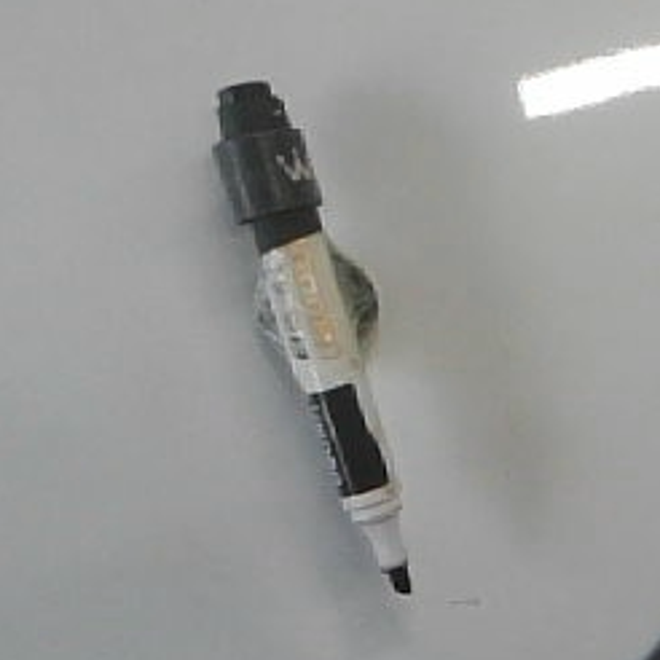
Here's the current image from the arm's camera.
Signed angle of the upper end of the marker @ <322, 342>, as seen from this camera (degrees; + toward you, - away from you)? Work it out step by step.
Ends: upper <238, 85>; lower <403, 593>
Axis, lower to upper (right, down, forward): x=-0.29, y=-0.96, z=-0.03
Result: 2
